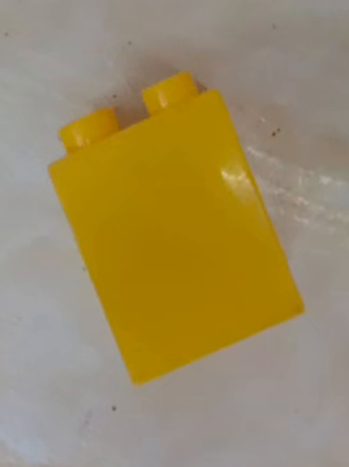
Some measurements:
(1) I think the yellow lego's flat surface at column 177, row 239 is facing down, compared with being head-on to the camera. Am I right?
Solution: Yes.
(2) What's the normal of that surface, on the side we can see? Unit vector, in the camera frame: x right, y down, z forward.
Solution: (0.01, 0.14, -0.99)
